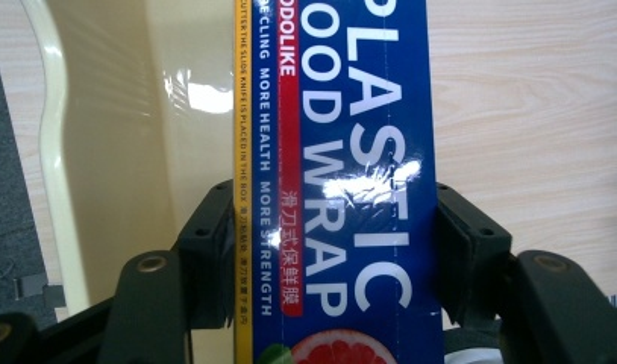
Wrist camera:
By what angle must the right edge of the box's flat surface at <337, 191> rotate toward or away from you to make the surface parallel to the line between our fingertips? Turn it toward me by 4°
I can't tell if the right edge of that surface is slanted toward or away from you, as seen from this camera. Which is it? Away
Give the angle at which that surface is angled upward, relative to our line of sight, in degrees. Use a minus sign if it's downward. 5
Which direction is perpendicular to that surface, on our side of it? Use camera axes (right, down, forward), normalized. x=0.11, y=-0.12, z=-0.99
